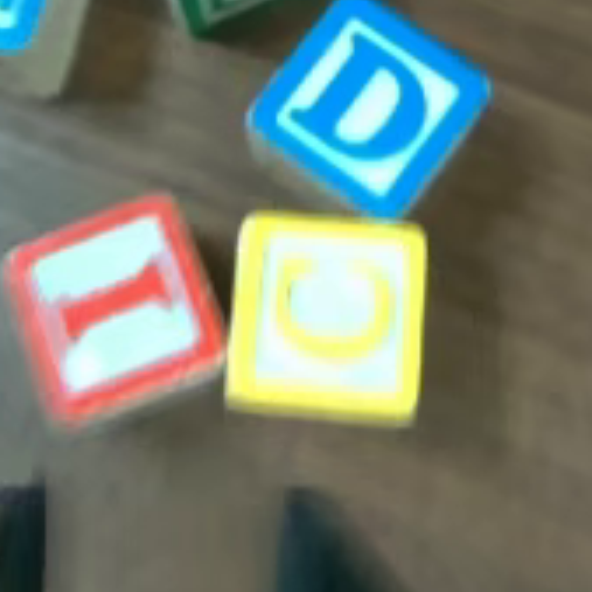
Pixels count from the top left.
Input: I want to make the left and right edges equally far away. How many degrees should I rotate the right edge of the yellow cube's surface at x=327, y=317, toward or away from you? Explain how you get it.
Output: Normal (right, down, forward): x=0.00, y=-0.07, z=-1.00
Result: Turn it toward me by 2 deg
